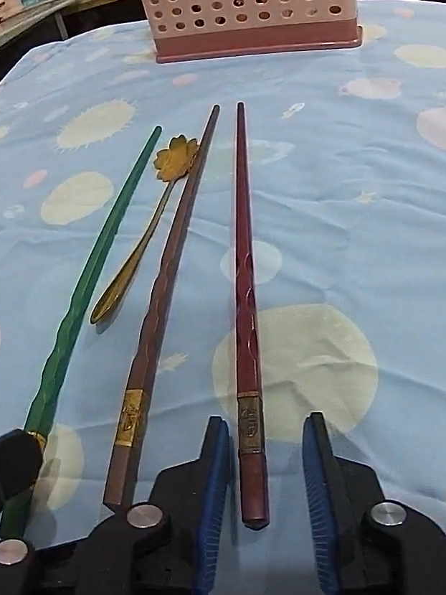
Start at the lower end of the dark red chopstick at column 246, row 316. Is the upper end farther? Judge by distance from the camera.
Yes

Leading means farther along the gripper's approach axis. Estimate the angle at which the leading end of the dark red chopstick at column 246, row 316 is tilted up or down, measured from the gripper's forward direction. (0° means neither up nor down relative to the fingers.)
38 degrees up

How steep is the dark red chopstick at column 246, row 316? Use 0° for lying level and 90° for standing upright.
1 degree

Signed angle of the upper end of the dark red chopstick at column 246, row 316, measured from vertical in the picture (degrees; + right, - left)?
-2

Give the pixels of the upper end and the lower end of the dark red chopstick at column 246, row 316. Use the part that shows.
column 240, row 102 and column 256, row 529

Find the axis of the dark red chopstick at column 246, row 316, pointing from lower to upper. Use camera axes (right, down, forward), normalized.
[0.00, -0.76, 0.65]

